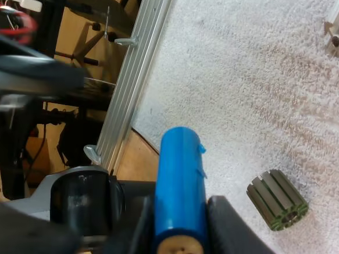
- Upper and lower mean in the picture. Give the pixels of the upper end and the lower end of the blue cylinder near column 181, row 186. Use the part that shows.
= column 181, row 126 and column 180, row 250
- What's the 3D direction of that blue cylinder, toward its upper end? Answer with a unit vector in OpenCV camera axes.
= (0.03, -0.43, 0.90)
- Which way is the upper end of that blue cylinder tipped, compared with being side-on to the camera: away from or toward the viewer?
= Away
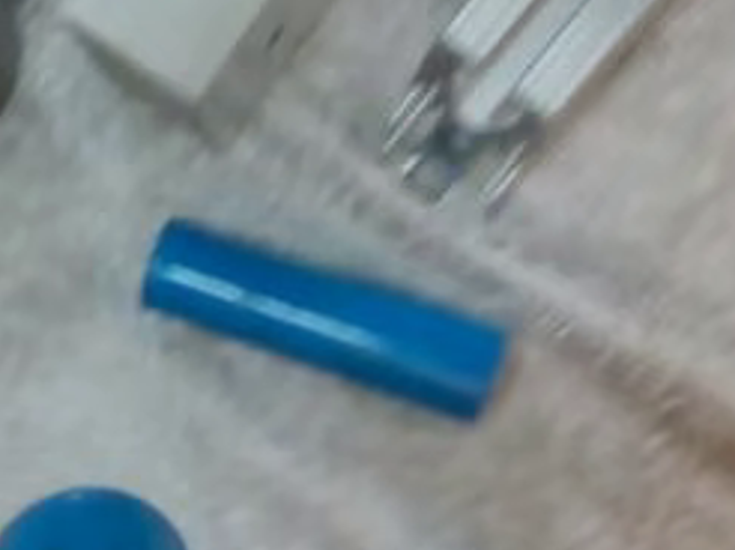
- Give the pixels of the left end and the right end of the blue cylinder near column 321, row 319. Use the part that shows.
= column 150, row 257 and column 499, row 384
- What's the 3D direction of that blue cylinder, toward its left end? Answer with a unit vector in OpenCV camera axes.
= (-0.94, -0.34, 0.07)
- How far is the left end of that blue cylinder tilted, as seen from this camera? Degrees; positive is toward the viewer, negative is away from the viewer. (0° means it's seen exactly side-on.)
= -5
